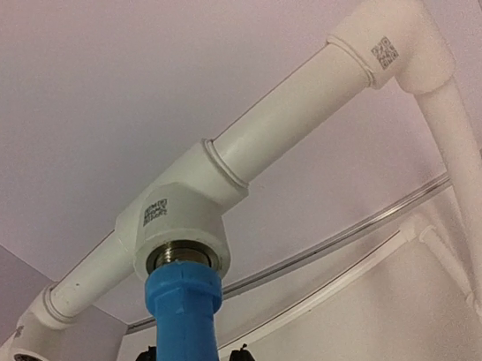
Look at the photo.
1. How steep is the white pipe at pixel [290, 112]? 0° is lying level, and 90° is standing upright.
0°
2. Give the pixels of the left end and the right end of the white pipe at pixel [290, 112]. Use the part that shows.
[227, 166] and [354, 58]
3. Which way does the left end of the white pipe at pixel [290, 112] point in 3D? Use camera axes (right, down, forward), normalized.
(-0.75, 0.63, 0.20)
